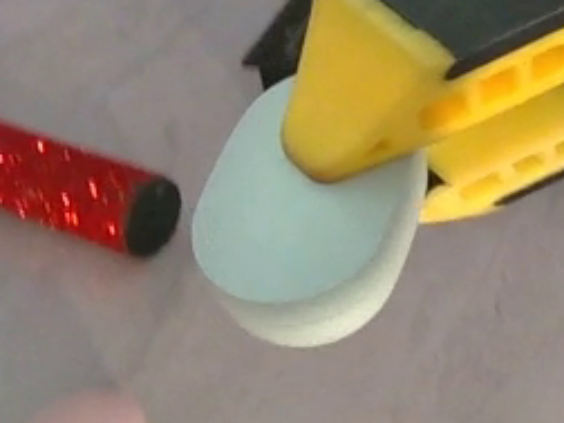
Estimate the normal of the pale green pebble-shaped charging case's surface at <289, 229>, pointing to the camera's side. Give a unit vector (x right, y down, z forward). [-0.24, -0.49, -0.84]
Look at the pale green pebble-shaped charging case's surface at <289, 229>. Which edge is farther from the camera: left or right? the left edge
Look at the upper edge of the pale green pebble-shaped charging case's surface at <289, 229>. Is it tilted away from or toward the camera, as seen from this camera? away from the camera
